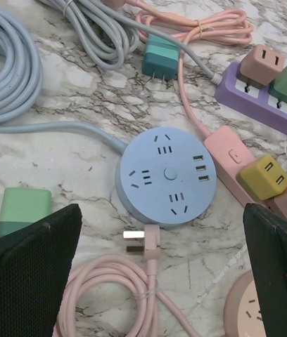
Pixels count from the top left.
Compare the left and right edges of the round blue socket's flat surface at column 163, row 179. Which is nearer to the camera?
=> the left edge
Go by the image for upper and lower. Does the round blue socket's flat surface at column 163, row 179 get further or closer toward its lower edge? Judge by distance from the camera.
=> closer
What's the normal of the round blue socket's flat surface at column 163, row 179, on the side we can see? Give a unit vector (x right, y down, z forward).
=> x=0.22, y=-0.28, z=-0.94
